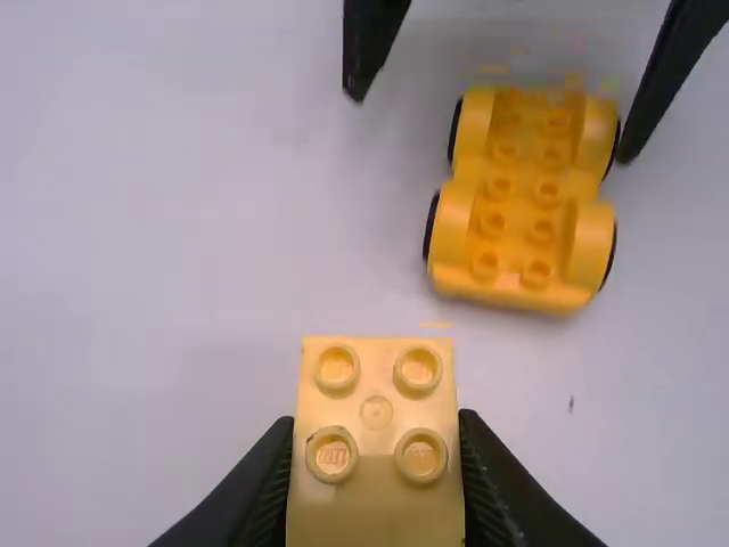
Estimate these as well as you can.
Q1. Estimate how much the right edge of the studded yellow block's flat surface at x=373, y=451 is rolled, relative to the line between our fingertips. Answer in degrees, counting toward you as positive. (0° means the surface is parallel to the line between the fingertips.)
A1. -1

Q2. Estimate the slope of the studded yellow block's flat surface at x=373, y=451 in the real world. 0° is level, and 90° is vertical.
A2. 6°

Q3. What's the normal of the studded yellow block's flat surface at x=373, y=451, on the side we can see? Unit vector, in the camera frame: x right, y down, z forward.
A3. [-0.01, -0.46, -0.89]

